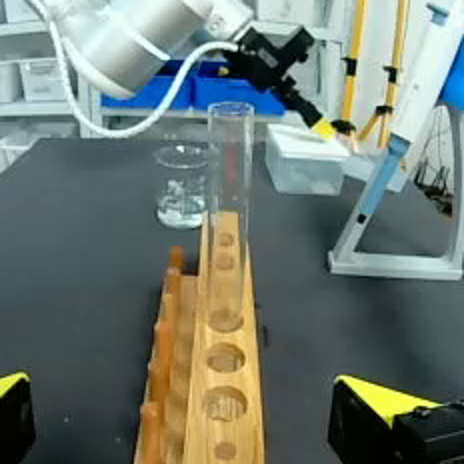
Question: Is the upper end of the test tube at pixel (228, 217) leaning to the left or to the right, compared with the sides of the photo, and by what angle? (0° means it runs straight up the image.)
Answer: To the right by 2°

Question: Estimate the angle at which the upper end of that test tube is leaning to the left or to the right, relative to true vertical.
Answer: To the left by 3°

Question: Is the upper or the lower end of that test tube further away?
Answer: The lower end

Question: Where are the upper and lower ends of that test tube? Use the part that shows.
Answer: (230, 102) and (223, 331)

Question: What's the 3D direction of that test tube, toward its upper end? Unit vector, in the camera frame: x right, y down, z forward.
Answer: (0.03, -0.88, -0.48)

